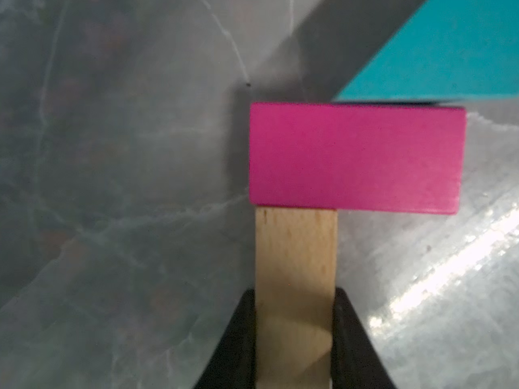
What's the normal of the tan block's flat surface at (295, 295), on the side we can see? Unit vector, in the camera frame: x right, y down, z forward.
[-0.18, 0.23, -0.96]

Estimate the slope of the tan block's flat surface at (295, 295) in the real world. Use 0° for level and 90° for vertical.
4 degrees.

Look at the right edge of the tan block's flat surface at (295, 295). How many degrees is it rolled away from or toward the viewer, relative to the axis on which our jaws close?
Toward by 2 degrees.

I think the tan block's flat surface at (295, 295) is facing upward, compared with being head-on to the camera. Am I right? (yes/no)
No.

